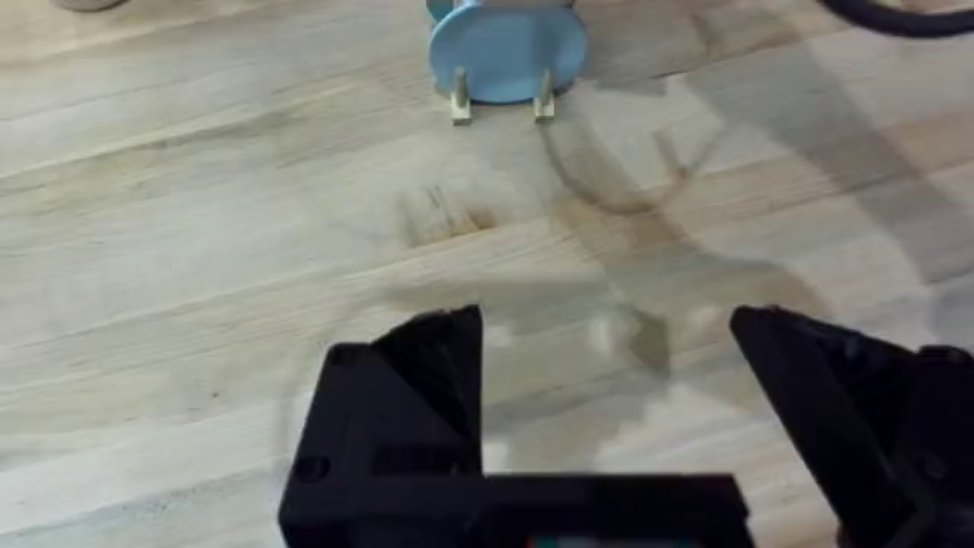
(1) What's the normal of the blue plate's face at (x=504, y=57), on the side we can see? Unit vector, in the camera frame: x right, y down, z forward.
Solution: [0.04, 0.96, -0.28]
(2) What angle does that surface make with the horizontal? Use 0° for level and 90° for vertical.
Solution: 79°
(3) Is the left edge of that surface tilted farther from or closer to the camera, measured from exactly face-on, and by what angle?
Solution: 5° closer
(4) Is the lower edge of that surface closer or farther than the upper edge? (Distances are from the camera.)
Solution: farther
